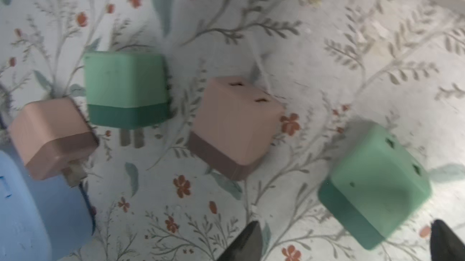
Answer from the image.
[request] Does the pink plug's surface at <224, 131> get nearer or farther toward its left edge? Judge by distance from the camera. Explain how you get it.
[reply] Normal (right, down, forward): (-0.59, 0.24, -0.77)
Result: farther
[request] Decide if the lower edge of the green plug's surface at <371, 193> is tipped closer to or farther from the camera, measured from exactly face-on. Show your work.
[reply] Normal (right, down, forward): (-0.60, 0.25, -0.76)
Result: farther from the camera
